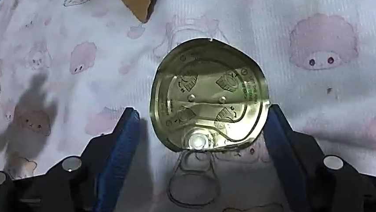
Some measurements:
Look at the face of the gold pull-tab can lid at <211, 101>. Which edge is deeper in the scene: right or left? The left edge
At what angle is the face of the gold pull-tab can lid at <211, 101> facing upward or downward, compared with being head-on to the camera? 6° upward
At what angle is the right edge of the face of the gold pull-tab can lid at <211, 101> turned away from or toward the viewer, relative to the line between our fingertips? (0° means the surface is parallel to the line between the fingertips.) 16° toward the viewer
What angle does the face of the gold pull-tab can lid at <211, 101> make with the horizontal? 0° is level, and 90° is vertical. 12°
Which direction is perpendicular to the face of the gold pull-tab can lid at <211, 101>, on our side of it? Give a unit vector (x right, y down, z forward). x=-0.31, y=-0.09, z=-0.94
